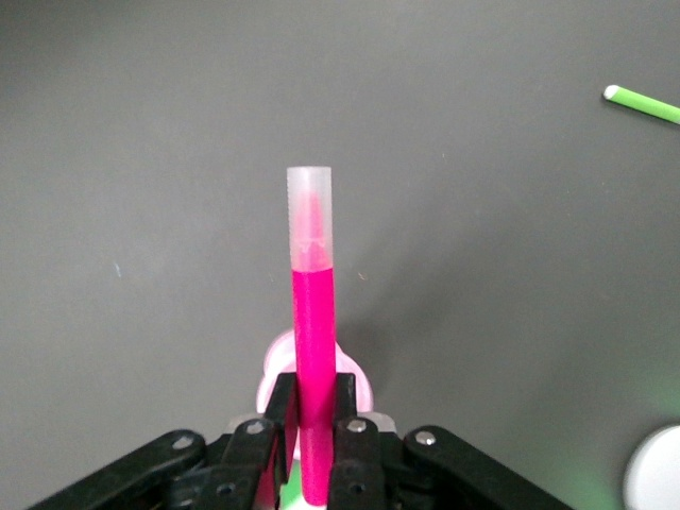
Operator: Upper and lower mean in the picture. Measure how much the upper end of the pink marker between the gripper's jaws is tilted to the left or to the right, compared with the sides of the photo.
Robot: left by 2 degrees
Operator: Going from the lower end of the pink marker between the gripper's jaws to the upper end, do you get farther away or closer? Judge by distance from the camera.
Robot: closer
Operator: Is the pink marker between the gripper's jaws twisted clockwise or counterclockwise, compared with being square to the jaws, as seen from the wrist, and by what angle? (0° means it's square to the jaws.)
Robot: 0 degrees
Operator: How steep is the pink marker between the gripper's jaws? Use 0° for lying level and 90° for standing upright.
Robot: 4 degrees
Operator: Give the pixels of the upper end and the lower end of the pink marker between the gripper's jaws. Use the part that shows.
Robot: (308, 167) and (320, 505)
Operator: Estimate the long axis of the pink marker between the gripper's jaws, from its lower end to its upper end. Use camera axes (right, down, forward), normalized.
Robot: (-0.03, -0.99, -0.10)
